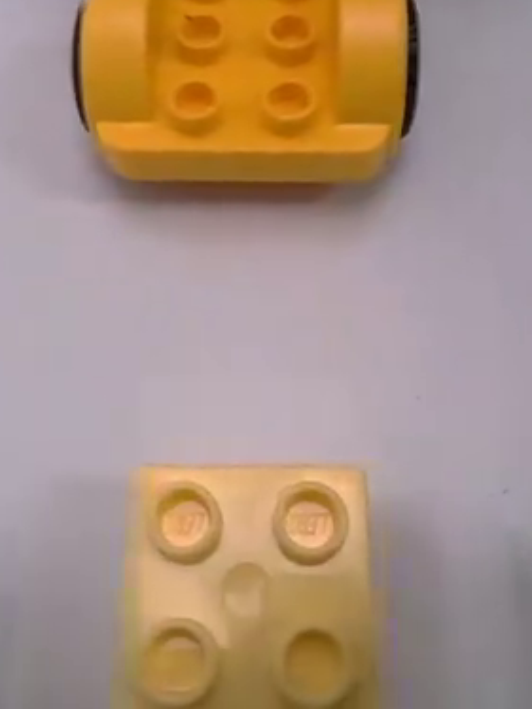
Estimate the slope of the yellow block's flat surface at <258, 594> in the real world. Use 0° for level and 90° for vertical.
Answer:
5 degrees
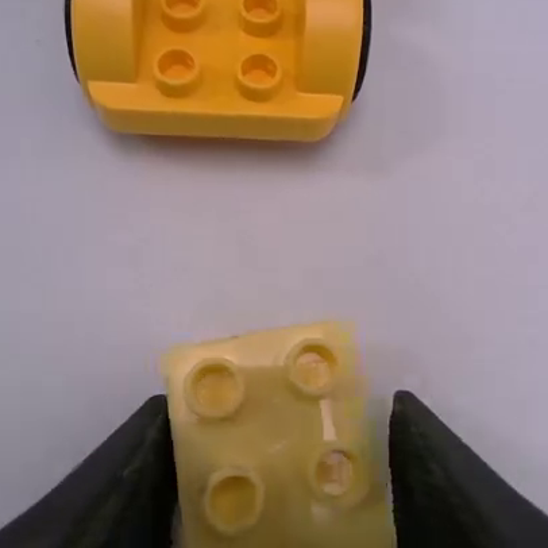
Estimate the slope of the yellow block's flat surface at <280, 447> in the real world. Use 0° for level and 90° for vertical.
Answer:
3 degrees
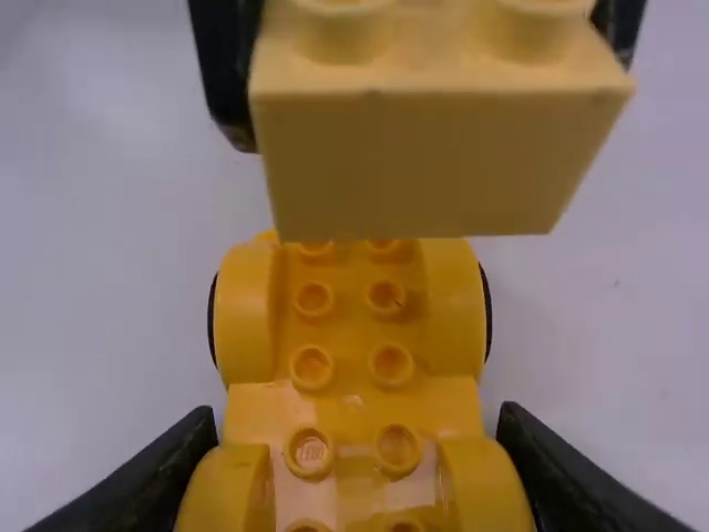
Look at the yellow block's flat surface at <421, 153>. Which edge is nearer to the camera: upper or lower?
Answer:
the upper edge
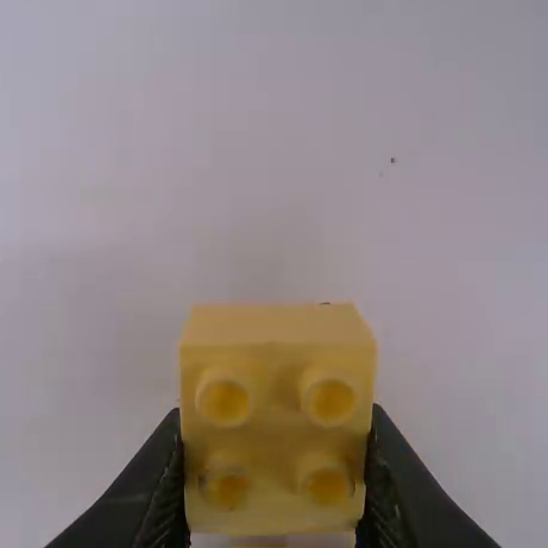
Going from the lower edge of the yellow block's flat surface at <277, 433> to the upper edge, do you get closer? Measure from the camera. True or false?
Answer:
true
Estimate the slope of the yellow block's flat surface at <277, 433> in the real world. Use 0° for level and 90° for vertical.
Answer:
7 degrees
